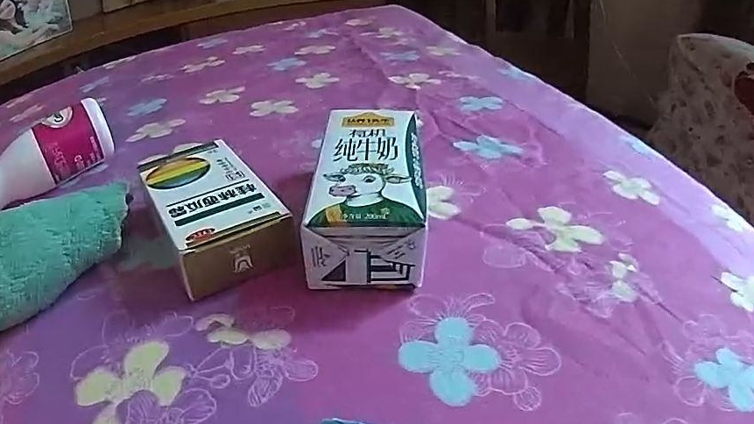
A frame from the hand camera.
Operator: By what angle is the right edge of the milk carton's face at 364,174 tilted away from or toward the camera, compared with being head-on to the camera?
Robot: toward the camera by 4°
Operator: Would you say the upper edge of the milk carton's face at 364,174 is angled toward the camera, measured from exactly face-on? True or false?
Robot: false
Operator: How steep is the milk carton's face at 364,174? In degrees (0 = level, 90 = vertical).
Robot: 2°
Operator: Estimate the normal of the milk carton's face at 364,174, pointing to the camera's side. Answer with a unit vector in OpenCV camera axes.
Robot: [-0.02, -0.84, -0.55]
